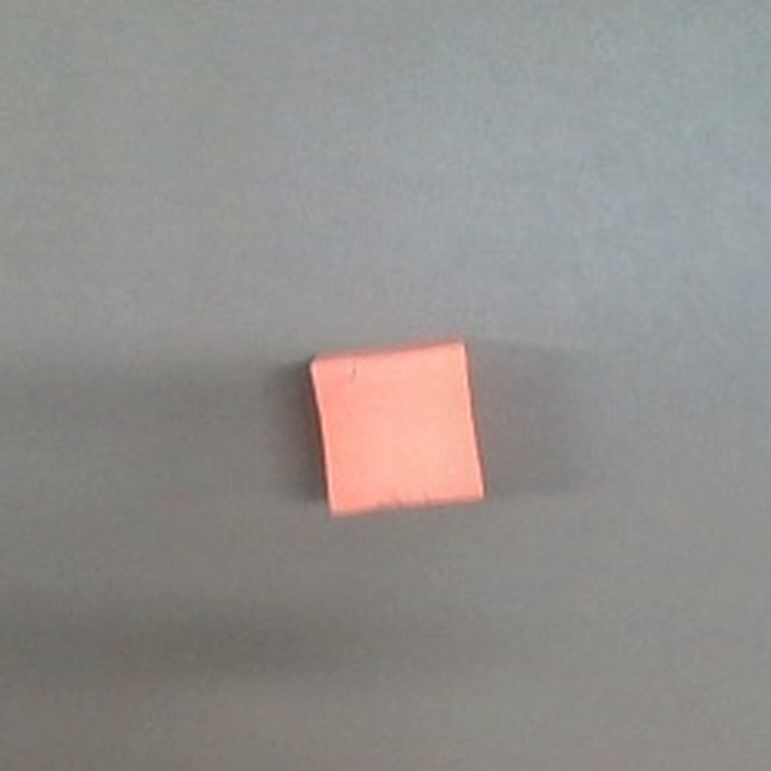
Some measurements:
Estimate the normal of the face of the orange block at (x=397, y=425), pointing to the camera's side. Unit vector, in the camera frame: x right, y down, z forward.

x=-0.10, y=-0.13, z=-0.99

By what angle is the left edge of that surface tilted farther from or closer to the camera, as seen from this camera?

5 degrees farther

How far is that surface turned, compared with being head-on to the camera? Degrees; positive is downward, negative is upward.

-5

